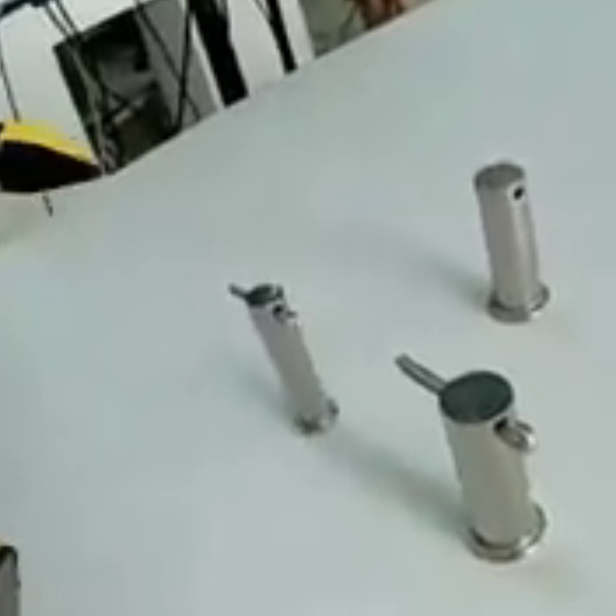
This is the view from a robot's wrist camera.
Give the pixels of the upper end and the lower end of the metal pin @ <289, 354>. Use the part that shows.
<256, 278> and <323, 430>
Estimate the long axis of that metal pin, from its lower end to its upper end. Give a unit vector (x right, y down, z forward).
[-0.29, -0.76, -0.59]
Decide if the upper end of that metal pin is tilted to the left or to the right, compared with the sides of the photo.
left
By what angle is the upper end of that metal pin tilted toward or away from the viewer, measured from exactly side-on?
toward by 39°
